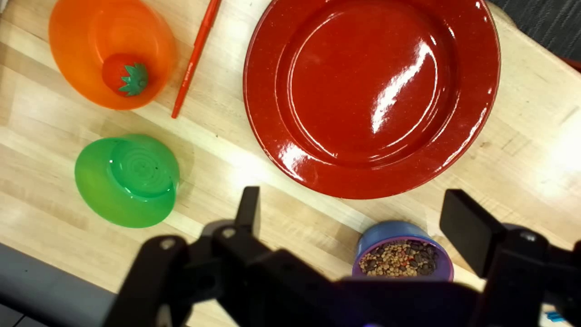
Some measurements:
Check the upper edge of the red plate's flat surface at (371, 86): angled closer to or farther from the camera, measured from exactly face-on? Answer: closer
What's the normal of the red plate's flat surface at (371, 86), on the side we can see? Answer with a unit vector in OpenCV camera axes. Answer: [-0.07, 0.40, -0.92]
